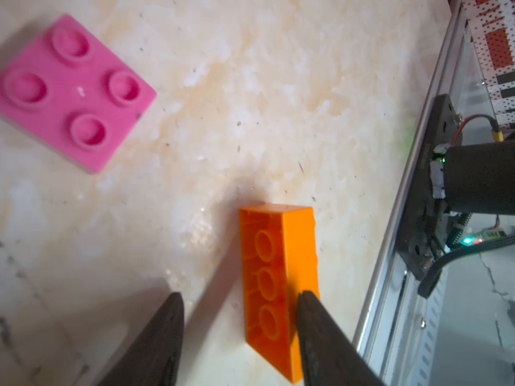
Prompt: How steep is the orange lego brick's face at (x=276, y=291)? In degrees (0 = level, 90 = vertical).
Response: 90°.

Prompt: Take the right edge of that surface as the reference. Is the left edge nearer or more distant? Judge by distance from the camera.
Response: More distant.

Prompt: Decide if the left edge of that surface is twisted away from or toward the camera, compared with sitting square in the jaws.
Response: Away.

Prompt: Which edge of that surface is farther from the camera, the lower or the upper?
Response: Lower.

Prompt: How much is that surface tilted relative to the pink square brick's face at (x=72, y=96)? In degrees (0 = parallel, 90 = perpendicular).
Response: 89°.

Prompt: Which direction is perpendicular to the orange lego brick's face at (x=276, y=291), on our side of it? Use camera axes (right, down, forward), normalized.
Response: x=-0.78, y=0.07, z=-0.62

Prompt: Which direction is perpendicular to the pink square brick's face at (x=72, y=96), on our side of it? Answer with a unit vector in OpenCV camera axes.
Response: x=0.60, y=0.05, z=-0.80

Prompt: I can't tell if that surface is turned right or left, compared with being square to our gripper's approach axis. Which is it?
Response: Right.

